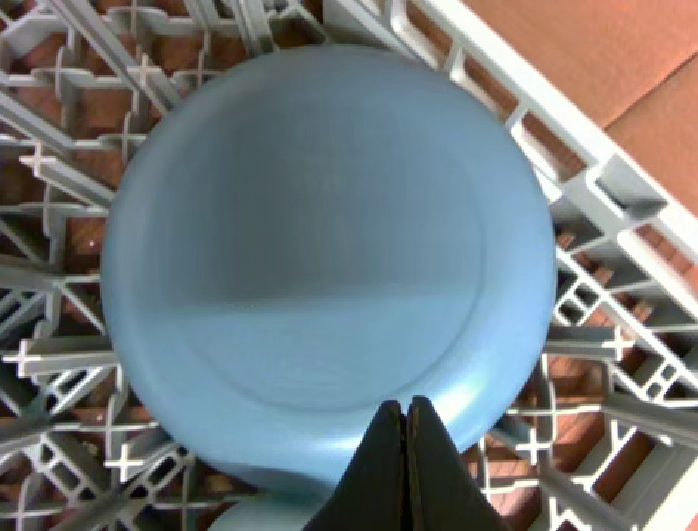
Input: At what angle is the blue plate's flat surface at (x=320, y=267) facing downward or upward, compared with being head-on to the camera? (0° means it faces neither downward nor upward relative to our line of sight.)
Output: Up by 8 degrees.
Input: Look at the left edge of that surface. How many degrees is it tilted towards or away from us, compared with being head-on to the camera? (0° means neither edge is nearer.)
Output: Away by 7 degrees.
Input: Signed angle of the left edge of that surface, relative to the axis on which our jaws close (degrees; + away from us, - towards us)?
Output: -2
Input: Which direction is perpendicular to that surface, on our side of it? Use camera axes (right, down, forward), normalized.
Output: x=-0.07, y=-0.15, z=-0.99
